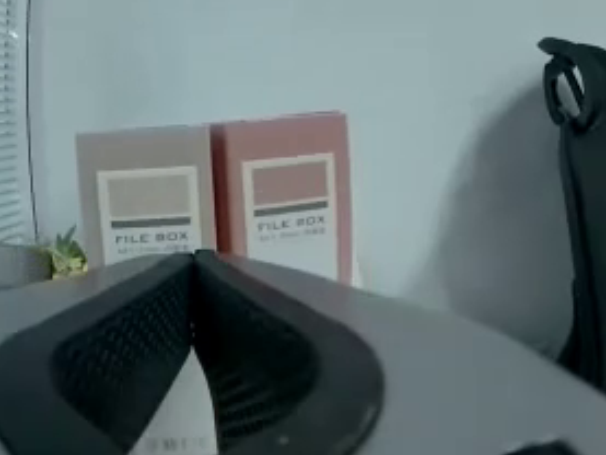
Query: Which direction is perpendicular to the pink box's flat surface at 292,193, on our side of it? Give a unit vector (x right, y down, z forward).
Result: [0.33, 0.33, -0.88]
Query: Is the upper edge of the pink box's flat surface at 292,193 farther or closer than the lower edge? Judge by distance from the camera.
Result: Closer
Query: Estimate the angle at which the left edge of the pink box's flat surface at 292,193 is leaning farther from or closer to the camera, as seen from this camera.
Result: 19° closer to the camera
